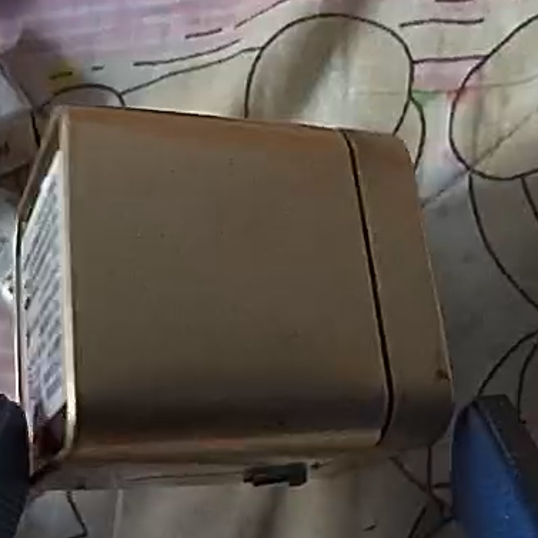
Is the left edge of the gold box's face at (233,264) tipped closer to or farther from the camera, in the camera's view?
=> closer
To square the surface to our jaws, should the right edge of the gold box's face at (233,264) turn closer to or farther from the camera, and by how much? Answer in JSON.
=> {"turn": "closer", "degrees": 14}
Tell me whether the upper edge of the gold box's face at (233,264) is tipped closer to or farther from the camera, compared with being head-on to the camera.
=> farther
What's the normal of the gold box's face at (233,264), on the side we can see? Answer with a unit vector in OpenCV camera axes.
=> (0.29, -0.35, -0.89)
